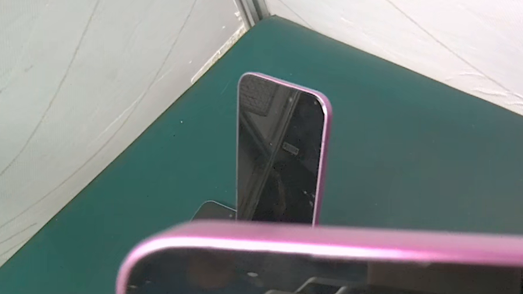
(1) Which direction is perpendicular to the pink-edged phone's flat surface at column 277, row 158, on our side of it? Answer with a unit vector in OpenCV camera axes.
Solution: [-0.62, 0.14, -0.77]
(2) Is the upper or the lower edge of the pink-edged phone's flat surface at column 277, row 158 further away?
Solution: Lower
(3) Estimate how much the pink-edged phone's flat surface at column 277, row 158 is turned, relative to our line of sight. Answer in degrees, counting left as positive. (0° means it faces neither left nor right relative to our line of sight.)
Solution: 37
